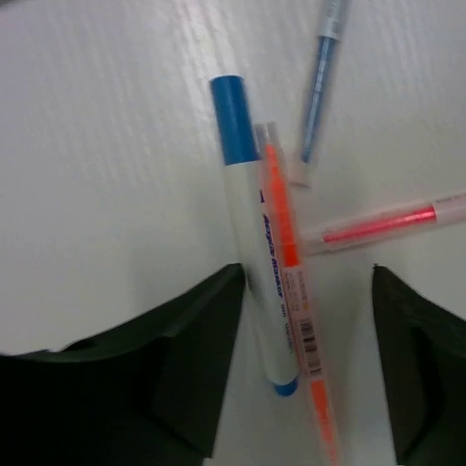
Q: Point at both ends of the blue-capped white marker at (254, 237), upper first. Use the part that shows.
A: (222, 76) and (286, 396)
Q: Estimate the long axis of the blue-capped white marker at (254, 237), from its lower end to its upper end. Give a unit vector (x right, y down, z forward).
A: x=-0.20, y=-0.97, z=-0.17
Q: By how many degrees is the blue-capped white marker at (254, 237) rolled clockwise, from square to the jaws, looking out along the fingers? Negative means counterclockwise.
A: -11
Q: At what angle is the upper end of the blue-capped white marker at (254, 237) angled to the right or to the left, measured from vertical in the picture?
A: to the left by 11 deg
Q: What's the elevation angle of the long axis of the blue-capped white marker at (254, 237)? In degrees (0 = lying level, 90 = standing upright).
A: 2 deg
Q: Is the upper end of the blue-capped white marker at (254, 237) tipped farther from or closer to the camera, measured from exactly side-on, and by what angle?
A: closer to the camera by 13 deg
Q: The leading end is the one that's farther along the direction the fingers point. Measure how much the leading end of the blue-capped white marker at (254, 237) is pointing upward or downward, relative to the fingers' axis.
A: upward by 52 deg
